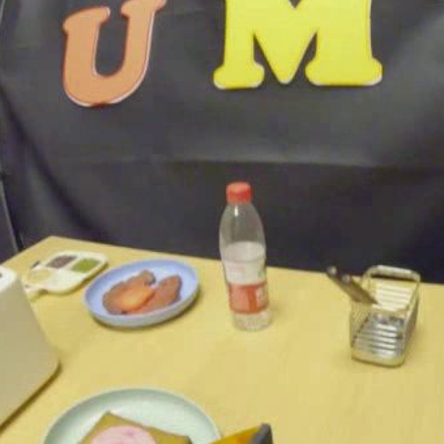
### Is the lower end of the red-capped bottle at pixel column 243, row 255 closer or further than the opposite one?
Further.

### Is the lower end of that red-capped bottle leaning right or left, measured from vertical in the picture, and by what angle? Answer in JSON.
{"direction": "right", "degrees": 6}

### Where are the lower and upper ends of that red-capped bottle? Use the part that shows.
column 253, row 330 and column 237, row 180

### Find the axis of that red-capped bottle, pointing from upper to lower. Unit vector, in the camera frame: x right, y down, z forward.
x=0.09, y=0.96, z=0.25

